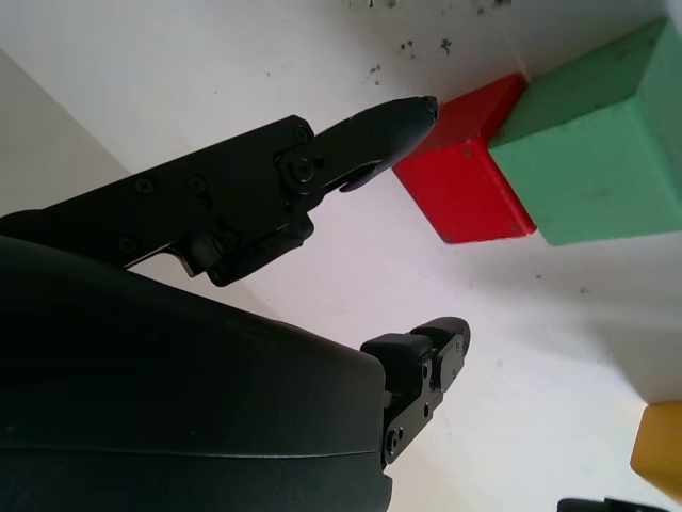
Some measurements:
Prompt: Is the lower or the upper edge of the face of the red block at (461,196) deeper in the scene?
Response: lower

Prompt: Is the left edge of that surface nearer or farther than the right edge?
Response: farther

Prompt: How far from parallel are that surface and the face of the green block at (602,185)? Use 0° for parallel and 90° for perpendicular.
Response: 2°

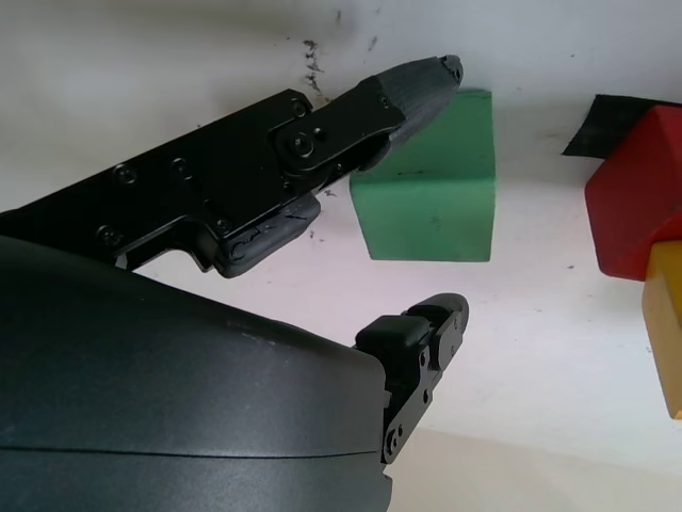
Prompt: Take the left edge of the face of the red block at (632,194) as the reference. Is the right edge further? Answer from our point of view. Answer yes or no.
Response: no

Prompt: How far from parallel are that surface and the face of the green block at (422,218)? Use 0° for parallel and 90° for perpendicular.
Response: 87°

